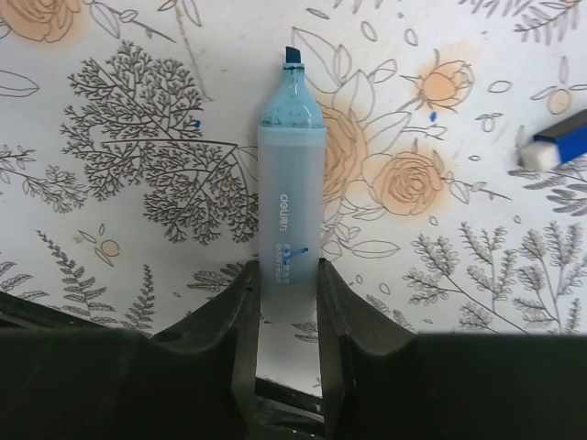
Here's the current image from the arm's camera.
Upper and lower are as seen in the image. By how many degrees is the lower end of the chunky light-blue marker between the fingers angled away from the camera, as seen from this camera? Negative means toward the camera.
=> 16
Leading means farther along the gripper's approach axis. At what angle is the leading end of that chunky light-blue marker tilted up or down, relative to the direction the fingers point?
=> Up by 59°.
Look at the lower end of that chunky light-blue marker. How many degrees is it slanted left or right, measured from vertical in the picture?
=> Left by 1°.
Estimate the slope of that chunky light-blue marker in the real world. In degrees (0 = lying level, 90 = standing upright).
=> 1°.
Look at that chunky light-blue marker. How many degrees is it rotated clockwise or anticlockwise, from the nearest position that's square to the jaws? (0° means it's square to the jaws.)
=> Clockwise by 2°.
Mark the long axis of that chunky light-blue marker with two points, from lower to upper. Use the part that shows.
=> (287, 322) and (294, 47)
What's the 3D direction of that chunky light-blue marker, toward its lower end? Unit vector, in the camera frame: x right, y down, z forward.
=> x=-0.03, y=0.95, z=0.32
